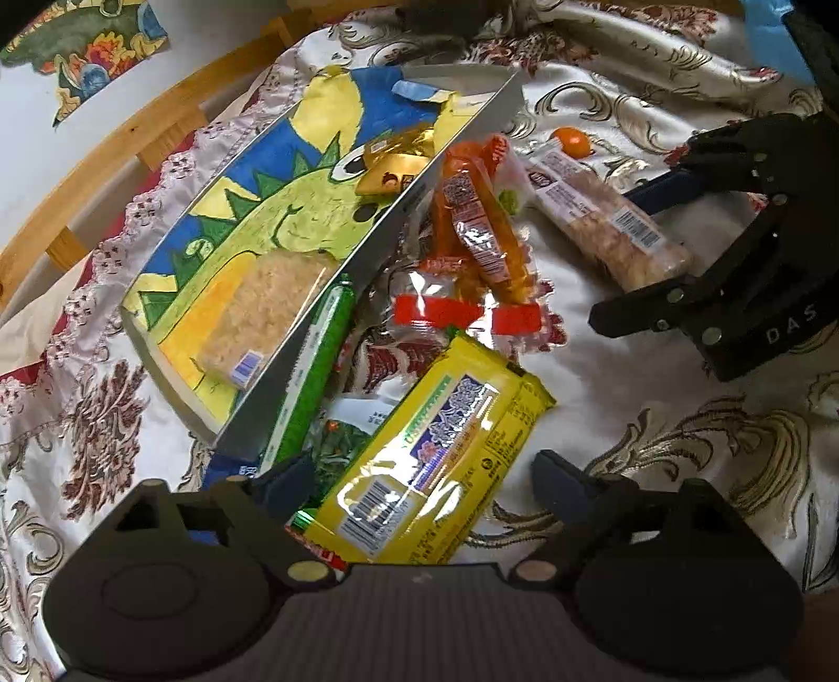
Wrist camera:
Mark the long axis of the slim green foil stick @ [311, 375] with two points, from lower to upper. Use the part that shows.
[274, 475] and [352, 277]
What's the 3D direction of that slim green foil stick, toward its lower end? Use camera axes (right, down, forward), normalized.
[-0.35, 0.92, -0.21]
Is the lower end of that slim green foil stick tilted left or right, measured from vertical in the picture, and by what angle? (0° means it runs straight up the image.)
Left by 21 deg
